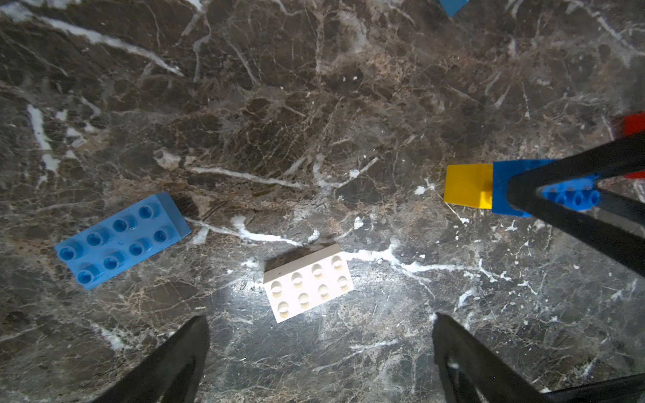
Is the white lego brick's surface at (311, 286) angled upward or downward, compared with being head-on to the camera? Down
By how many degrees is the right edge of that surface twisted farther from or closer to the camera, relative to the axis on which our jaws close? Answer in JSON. {"direction": "farther", "degrees": 12}
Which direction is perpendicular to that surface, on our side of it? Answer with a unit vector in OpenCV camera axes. [0.22, 0.09, -0.97]
